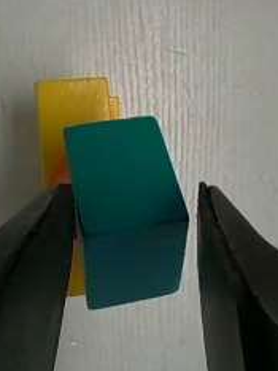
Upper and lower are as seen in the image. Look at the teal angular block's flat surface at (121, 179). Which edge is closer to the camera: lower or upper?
Lower
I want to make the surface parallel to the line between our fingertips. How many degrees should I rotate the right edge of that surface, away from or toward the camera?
Turn it toward the camera by 3 degrees
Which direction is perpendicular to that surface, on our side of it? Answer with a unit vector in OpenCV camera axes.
[0.03, -0.62, -0.78]
